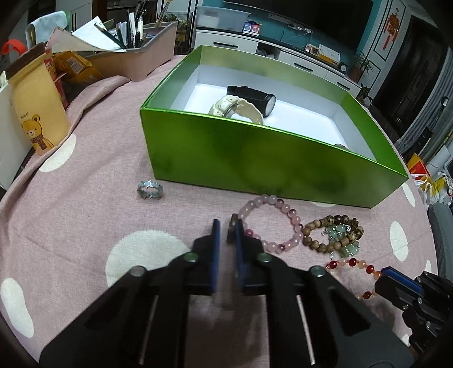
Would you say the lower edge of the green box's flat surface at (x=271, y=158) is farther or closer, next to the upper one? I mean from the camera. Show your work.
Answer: Normal (right, down, forward): [-0.06, 0.83, -0.56]
Result: farther
